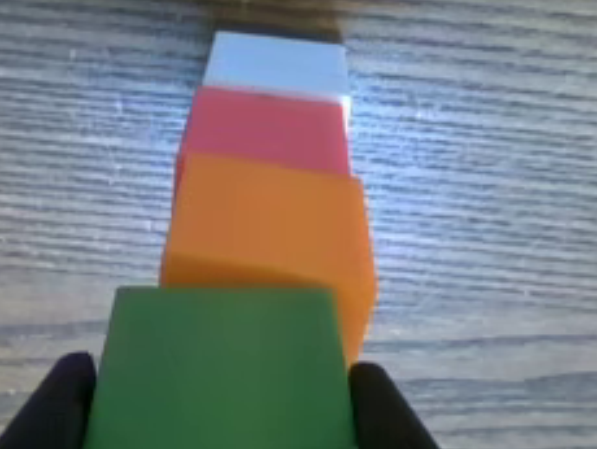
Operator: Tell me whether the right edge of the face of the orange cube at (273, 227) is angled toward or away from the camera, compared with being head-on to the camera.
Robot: Away from the camera
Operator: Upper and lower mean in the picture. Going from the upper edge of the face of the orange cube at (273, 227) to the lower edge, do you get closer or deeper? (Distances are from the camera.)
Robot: Closer
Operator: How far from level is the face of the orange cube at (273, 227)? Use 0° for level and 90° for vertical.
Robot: 77 degrees
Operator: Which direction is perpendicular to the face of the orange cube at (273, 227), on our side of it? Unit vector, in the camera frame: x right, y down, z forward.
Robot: [0.13, -0.72, -0.68]
